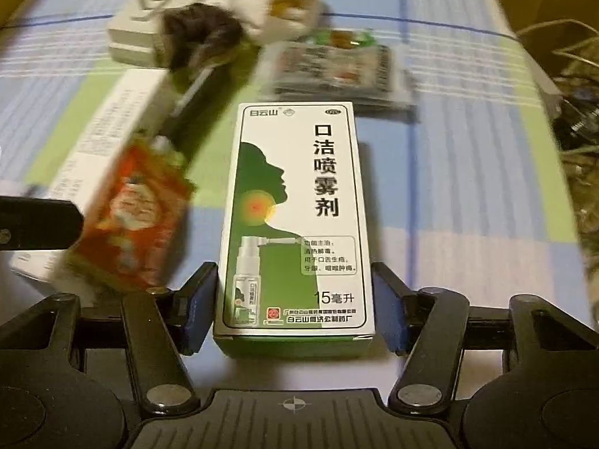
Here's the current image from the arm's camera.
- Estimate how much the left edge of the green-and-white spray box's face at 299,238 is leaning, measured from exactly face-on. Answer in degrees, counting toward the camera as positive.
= -3
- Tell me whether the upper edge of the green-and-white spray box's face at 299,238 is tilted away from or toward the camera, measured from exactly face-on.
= away from the camera
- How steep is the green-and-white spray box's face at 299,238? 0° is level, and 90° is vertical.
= 1 degree
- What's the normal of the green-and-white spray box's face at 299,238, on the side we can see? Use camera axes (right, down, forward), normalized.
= (-0.05, -0.46, -0.88)
